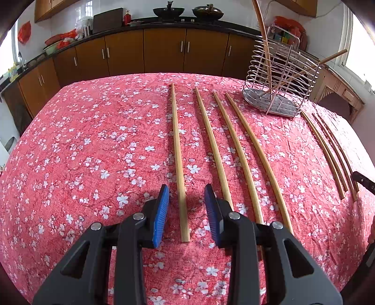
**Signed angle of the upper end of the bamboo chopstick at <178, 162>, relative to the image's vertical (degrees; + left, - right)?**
5

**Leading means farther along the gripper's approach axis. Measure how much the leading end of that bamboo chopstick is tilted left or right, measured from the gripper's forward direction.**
7 deg left

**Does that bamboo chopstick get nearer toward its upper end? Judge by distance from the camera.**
no

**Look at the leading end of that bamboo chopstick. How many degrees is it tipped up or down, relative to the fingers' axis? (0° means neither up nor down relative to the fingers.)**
36 deg up

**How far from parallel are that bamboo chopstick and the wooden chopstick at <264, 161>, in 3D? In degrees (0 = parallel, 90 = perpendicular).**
0 deg

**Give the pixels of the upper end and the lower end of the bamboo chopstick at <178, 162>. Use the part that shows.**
<172, 83> and <186, 241>

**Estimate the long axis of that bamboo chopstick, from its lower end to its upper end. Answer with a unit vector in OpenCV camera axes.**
(-0.11, -0.78, 0.61)

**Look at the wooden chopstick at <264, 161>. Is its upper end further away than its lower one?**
yes

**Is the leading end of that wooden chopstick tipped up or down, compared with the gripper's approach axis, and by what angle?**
36 deg up

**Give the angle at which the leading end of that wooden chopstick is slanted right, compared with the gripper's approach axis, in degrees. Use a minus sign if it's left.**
-7

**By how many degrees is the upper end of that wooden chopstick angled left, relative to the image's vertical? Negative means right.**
24

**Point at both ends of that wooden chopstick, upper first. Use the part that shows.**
<226, 92> and <290, 235>

